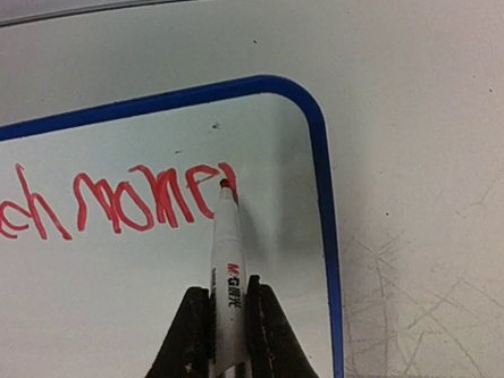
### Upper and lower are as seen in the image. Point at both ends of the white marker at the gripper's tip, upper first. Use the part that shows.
(227, 180) and (229, 377)

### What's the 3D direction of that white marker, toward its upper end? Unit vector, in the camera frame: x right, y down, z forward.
[-0.06, -0.46, 0.89]

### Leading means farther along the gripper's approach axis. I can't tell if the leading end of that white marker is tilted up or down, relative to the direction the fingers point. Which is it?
Down

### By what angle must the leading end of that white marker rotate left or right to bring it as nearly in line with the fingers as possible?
0°

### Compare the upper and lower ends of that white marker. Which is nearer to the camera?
Lower

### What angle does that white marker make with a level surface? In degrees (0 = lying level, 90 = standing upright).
33°

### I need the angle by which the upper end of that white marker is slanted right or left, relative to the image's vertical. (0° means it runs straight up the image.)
Left by 1°

